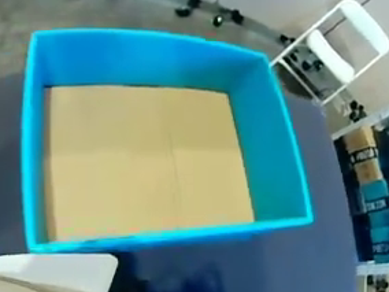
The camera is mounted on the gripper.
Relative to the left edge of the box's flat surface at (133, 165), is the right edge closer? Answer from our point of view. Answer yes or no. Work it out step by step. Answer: Normal (right, down, forward): x=0.41, y=-0.39, z=-0.82
Result: no
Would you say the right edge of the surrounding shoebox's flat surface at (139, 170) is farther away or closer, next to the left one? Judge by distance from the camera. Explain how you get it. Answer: Normal (right, down, forward): x=0.41, y=-0.39, z=-0.82
Result: farther away
